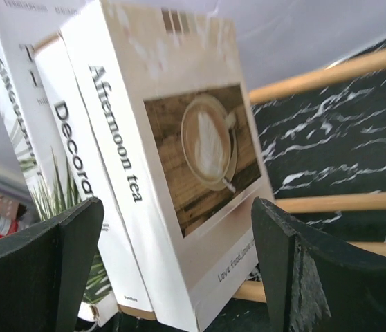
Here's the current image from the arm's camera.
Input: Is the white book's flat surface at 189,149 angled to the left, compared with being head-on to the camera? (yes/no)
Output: No
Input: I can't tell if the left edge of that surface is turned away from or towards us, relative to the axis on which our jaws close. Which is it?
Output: Towards
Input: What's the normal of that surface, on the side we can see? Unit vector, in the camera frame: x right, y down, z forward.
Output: (0.76, -0.10, -0.65)
